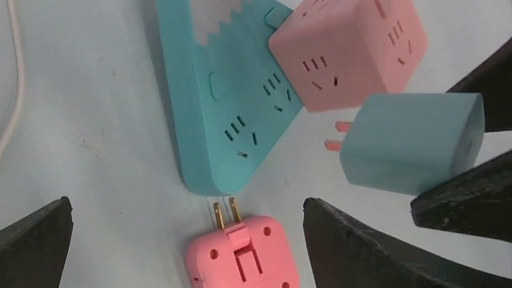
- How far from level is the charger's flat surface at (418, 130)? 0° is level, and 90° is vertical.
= 61 deg
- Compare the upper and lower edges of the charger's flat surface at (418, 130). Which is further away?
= upper
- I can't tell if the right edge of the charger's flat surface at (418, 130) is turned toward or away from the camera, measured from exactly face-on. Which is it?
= toward
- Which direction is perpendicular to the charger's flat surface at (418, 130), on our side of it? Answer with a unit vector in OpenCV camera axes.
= (-0.35, -0.69, -0.63)
